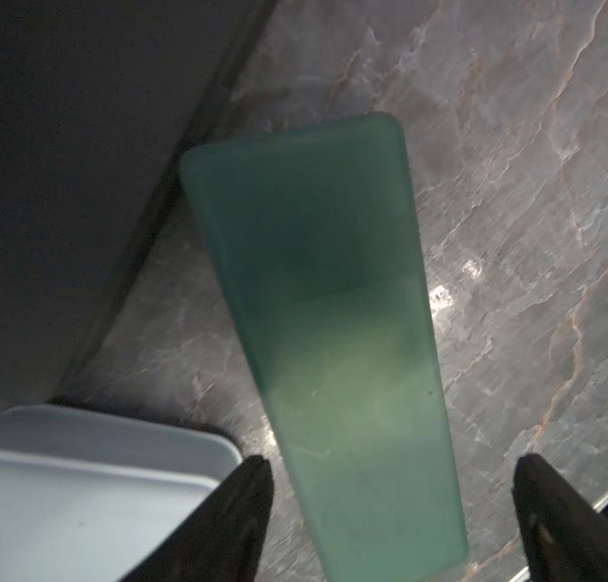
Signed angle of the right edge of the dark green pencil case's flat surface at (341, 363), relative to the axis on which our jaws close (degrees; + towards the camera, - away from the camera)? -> -13
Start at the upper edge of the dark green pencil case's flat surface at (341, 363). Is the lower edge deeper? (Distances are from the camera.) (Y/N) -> Y
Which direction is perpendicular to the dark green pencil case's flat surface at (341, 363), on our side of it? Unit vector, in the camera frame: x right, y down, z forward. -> (-0.02, 0.26, -0.97)
